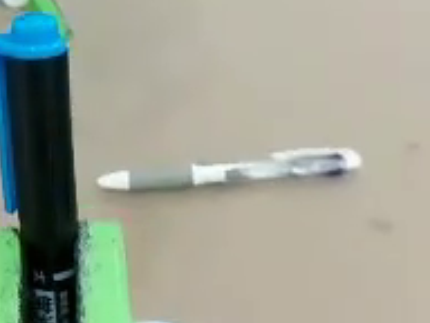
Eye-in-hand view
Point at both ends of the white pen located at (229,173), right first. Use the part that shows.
(361,157) and (97,186)
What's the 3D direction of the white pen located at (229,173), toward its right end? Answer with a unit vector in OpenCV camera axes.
(0.98, -0.10, 0.18)
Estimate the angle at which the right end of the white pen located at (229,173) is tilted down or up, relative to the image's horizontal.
6 degrees up.
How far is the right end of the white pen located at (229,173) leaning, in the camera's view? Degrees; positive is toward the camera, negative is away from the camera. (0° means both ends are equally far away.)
-12
